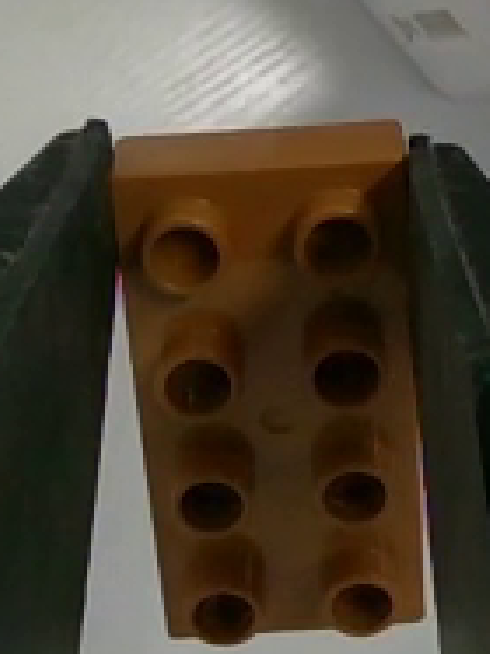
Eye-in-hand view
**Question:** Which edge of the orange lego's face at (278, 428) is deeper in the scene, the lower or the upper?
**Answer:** the lower edge

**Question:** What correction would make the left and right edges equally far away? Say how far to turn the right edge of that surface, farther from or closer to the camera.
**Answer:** turn it farther from the camera by 1°

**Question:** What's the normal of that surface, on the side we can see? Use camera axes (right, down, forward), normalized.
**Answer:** [-0.04, 0.51, -0.86]

